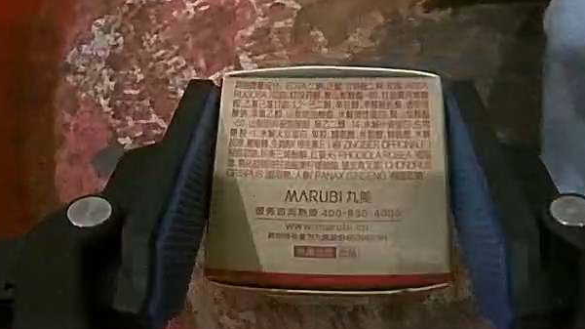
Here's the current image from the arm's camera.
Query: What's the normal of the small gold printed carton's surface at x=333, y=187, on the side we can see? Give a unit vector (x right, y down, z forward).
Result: [-0.08, -0.13, -0.99]
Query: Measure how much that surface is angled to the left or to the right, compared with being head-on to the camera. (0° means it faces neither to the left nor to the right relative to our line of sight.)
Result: Left by 1°
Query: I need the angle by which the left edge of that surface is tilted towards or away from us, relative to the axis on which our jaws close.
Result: Away by 2°
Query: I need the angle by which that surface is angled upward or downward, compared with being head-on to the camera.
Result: Up by 5°
